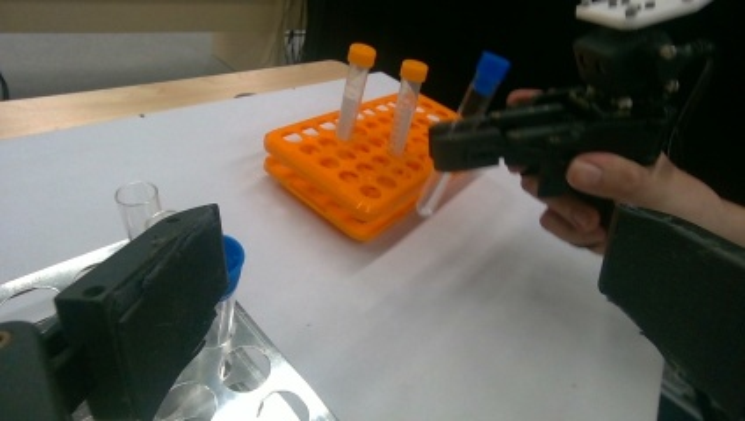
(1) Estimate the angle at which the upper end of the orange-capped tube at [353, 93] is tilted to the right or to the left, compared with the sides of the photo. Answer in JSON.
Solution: {"direction": "right", "degrees": 14}
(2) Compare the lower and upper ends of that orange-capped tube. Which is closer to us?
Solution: upper
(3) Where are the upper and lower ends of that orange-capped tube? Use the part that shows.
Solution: [365, 44] and [342, 139]
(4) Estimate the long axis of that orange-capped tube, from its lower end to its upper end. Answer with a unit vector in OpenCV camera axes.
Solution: x=0.25, y=-0.72, z=-0.65
